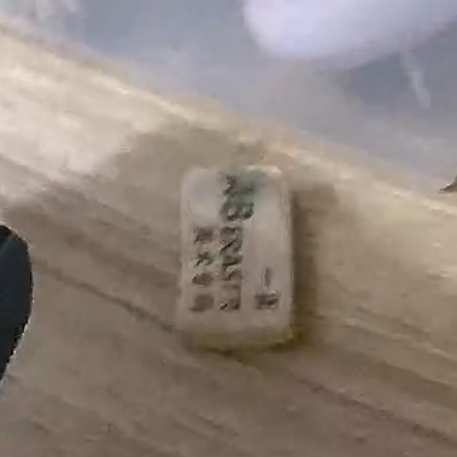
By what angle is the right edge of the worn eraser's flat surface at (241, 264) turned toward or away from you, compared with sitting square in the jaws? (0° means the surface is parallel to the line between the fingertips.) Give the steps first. Normal (right, down, forward): [-0.10, -0.44, -0.89]
Line between the fingertips: [1.00, 0.01, -0.04]
Result: 4° toward
